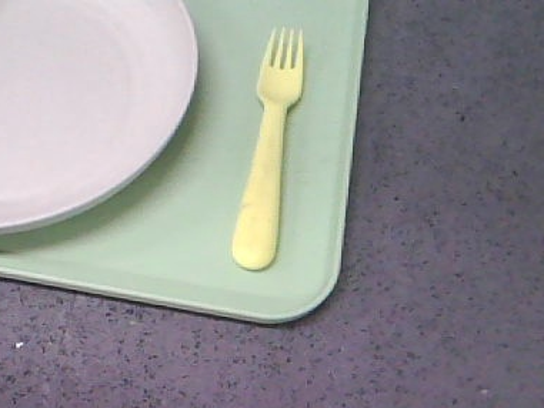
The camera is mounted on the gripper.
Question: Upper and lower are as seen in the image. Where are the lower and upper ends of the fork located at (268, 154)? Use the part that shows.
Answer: (250, 269) and (288, 28)

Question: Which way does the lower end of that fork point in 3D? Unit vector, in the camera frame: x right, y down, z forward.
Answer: [-0.10, 0.77, -0.62]

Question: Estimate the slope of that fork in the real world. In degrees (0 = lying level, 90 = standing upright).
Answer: 3 degrees.

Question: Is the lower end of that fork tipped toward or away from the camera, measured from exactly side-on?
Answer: Toward.

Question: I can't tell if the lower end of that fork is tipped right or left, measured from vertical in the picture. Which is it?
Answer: Left.

